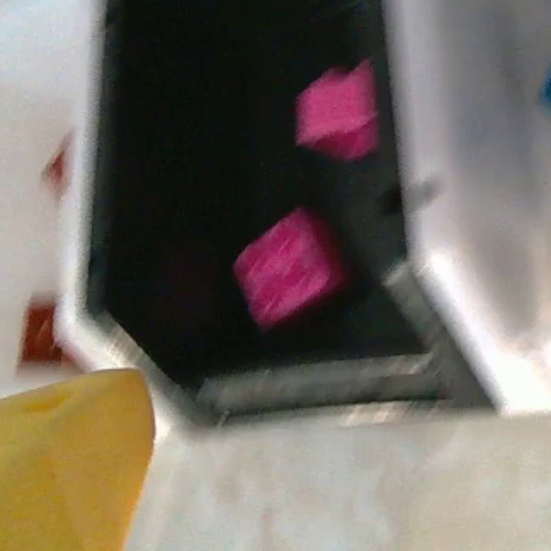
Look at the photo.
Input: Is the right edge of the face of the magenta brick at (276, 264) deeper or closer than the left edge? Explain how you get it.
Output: Normal (right, down, forward): (-0.55, -0.12, -0.83)
Result: closer
